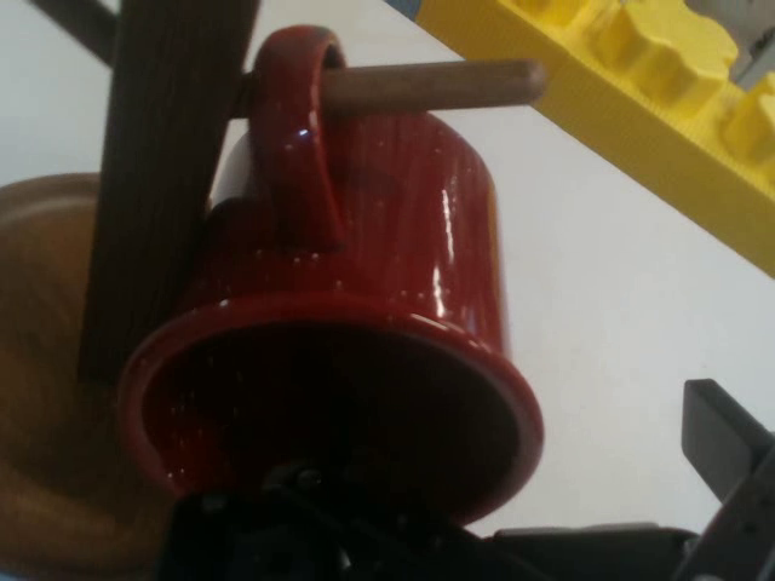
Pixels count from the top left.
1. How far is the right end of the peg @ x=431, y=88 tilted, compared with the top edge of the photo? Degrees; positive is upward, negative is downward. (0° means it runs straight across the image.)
4
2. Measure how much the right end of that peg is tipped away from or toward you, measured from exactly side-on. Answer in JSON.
{"direction": "toward", "degrees": 6}
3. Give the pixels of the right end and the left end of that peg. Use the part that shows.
x=545, y=80 and x=321, y=94
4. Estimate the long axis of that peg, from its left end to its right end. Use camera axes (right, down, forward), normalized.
[0.99, -0.01, -0.16]
